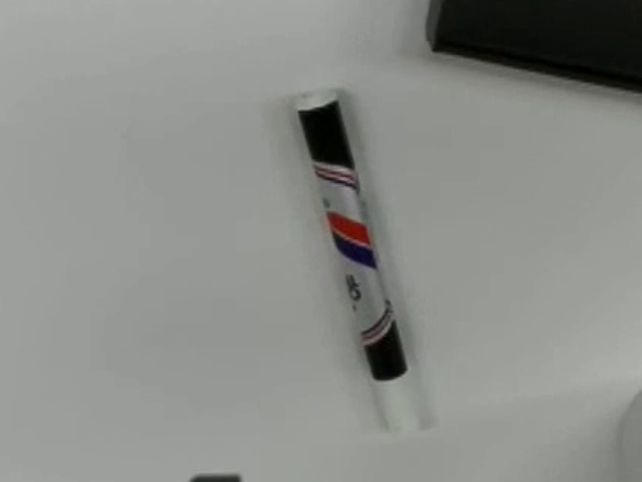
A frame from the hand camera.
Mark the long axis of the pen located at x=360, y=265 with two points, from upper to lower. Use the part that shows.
x=313, y=91 and x=405, y=433
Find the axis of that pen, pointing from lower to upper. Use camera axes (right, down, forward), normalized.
[-0.26, -0.92, -0.29]
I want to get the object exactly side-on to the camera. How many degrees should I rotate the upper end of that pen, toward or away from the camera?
Turn it 19° away from the camera
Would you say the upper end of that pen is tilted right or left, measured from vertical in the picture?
Left
